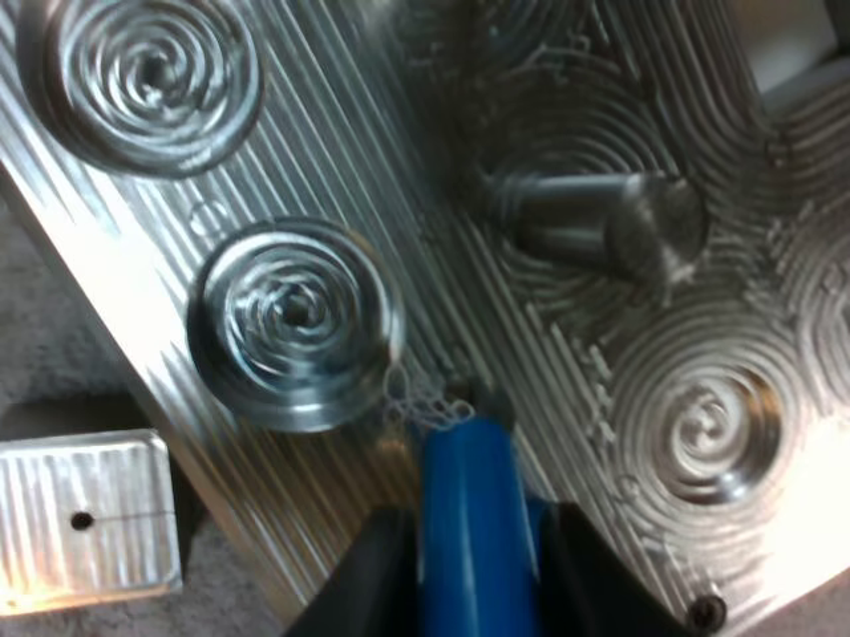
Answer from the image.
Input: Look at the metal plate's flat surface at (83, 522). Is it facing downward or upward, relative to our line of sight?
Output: down
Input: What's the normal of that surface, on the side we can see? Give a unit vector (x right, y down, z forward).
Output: [0.22, 0.15, -0.96]
